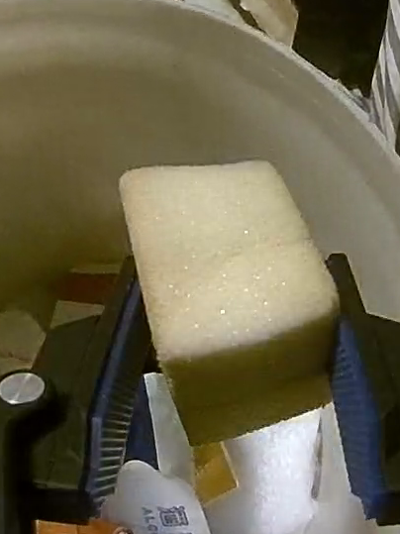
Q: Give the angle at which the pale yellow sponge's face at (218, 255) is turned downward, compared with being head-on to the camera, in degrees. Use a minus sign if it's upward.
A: -36
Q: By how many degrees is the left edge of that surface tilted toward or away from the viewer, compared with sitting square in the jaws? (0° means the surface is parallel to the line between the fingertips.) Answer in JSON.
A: {"direction": "none", "degrees": 0}
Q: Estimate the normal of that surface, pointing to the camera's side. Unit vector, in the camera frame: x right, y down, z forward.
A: x=-0.04, y=-0.57, z=-0.82
